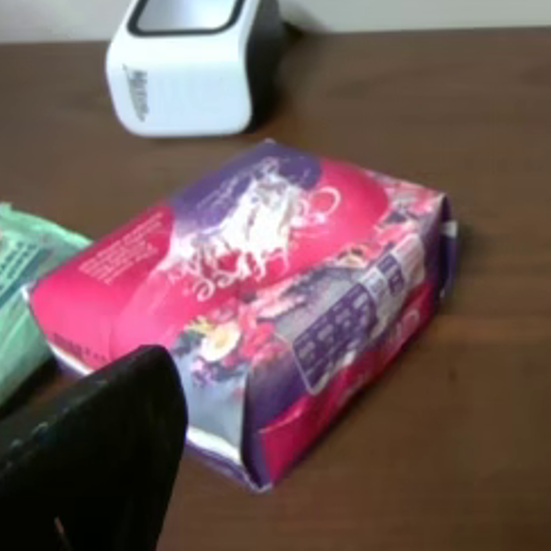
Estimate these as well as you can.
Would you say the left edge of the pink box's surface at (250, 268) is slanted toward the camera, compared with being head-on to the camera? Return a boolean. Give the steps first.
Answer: Normal (right, down, forward): [-0.21, -0.71, -0.67]
Result: false
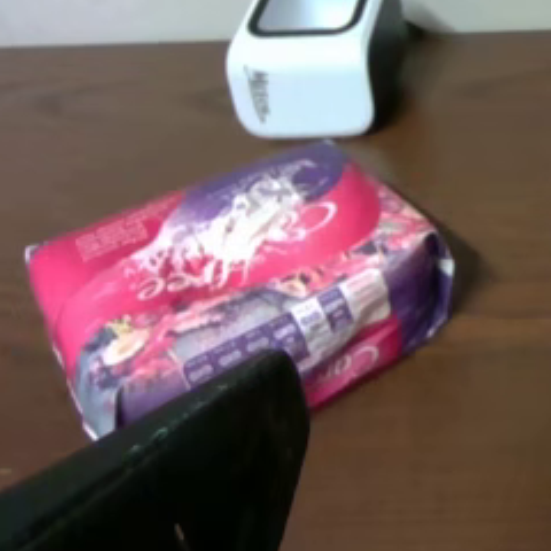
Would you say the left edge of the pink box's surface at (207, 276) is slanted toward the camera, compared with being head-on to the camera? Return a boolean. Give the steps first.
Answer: Normal (right, down, forward): [-0.39, -0.63, -0.67]
Result: false
